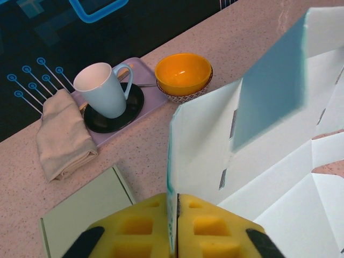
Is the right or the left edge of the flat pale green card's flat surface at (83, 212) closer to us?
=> The right edge.
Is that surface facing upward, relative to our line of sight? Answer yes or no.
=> Yes.
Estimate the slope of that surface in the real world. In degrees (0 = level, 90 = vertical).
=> 0 degrees.
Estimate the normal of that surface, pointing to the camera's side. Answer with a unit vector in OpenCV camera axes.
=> [-0.24, -0.56, -0.80]
